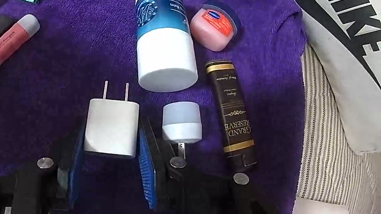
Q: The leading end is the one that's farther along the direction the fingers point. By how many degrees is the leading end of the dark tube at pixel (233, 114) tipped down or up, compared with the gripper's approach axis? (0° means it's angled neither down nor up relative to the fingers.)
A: 48 degrees up
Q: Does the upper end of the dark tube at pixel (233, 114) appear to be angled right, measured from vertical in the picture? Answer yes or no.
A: no
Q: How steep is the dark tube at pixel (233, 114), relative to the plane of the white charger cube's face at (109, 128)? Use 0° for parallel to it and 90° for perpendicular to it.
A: 1 degree
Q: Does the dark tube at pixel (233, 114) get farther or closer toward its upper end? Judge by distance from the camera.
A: farther
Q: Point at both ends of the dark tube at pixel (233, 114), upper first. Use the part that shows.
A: (219, 58) and (241, 172)
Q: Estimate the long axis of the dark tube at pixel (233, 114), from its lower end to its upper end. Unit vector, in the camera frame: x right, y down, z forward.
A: (-0.17, -0.95, 0.25)
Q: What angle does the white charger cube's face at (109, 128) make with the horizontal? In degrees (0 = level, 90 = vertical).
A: 1 degree
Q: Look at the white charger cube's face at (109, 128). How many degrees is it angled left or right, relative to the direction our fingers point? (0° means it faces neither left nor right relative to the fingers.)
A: 2 degrees left
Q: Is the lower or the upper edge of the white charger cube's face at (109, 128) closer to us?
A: the lower edge
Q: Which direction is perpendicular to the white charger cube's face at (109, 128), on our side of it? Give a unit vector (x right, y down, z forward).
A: (0.32, -0.30, -0.90)
